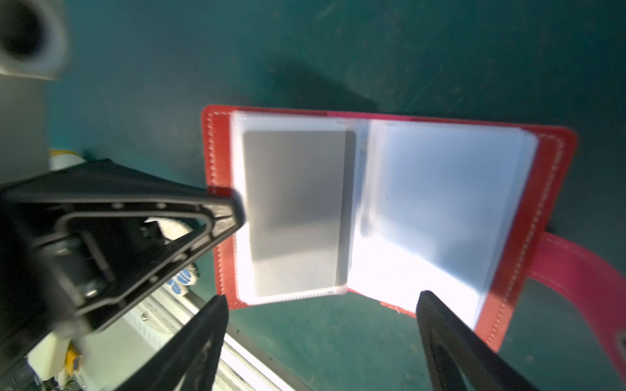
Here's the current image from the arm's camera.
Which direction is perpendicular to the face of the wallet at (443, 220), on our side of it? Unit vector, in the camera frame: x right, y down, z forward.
[-0.42, 0.27, -0.86]
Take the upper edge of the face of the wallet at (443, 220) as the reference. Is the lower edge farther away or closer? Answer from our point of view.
Farther away.
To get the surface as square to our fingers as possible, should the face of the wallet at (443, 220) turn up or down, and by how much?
Turn it 11 deg down.
